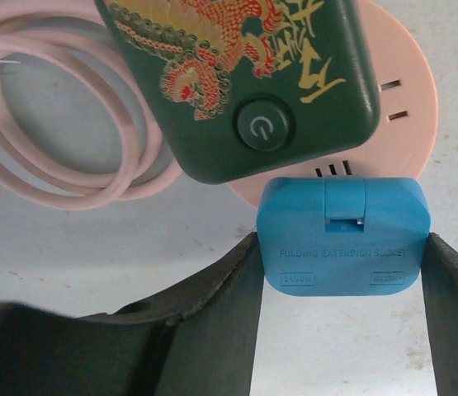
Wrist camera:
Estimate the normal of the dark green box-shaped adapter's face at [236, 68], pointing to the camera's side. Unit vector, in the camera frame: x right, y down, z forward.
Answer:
[-0.37, 0.39, -0.84]
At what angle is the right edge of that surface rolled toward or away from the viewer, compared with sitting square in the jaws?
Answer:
Toward by 4 degrees
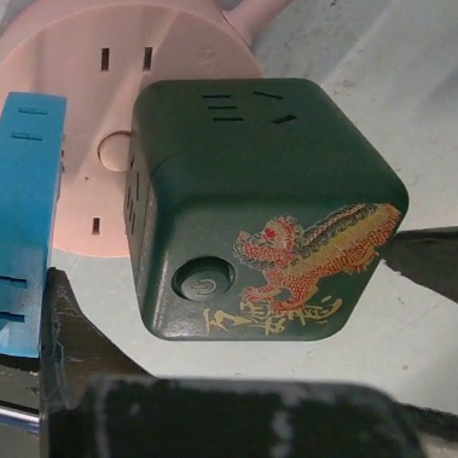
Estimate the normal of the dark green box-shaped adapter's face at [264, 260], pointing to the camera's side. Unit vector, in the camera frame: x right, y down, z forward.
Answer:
[0.28, 0.62, -0.74]
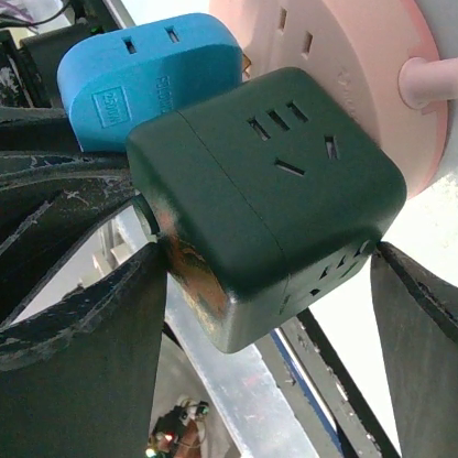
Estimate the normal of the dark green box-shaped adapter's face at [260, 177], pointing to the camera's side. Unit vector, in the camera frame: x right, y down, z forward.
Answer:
[0.04, -0.44, -0.90]
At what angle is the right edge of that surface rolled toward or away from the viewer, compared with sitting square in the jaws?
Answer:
Away by 8 degrees
